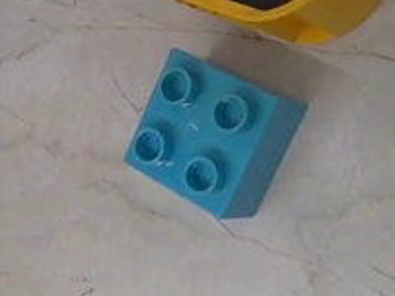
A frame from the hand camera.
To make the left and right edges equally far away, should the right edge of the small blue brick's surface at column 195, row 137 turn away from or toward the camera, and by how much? turn it 27 degrees away from the camera
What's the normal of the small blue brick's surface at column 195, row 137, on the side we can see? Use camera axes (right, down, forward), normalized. (-0.46, -0.07, -0.89)
